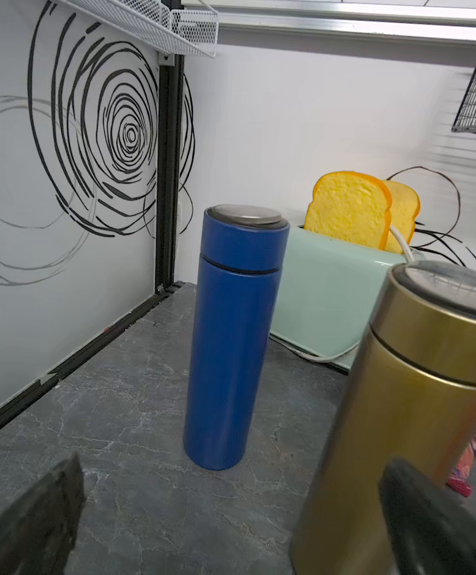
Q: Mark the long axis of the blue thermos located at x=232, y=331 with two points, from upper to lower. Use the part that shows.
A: x=251, y=205 and x=210, y=470
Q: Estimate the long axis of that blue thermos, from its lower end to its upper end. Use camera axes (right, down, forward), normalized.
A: [0.15, -0.89, -0.43]
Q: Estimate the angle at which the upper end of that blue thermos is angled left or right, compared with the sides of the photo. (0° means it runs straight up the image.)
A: 9 degrees right.
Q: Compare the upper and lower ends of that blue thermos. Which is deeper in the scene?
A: The lower end.
